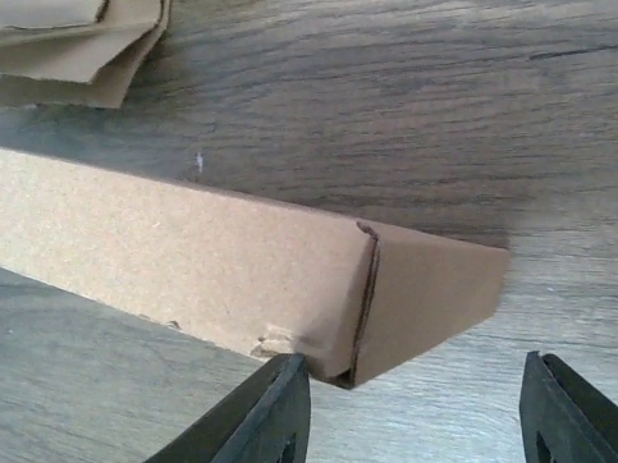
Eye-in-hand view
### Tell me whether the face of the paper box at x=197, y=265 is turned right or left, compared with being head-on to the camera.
Left

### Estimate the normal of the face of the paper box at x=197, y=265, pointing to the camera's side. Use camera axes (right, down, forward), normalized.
(-0.53, -0.16, -0.83)

